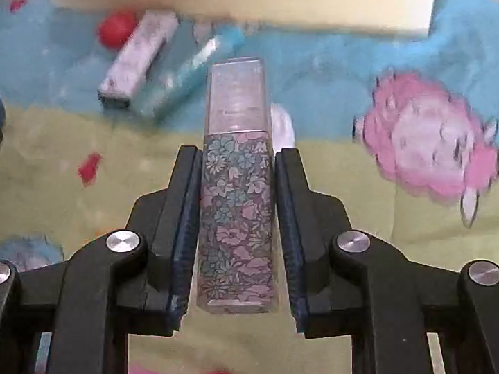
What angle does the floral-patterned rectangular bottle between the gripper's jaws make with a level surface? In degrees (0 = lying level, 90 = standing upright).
9°
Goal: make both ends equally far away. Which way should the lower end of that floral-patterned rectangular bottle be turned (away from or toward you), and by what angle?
turn it 21° away from me
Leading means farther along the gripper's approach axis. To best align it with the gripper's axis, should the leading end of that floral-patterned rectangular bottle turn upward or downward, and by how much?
turn it 38° down
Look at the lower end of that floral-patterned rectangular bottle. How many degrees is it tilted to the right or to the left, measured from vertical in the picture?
1° left
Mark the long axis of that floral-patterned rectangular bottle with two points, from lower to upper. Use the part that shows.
x=235, y=312 and x=240, y=58
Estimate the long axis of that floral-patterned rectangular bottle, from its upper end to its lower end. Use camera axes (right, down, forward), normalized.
(-0.01, 0.95, -0.32)
